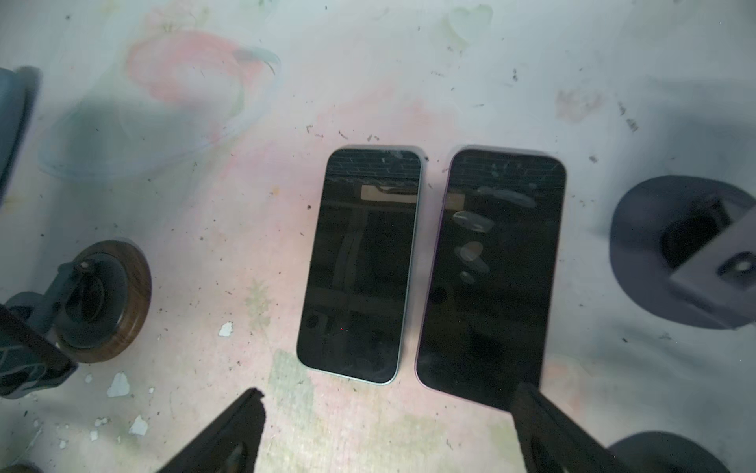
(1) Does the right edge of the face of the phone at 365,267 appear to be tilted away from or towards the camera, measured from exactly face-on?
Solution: towards
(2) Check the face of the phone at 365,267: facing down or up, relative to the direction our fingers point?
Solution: up
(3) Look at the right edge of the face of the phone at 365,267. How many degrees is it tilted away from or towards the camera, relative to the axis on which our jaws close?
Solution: towards by 11 degrees
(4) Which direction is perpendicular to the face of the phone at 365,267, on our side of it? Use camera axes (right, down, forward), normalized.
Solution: [-0.21, -0.20, -0.96]
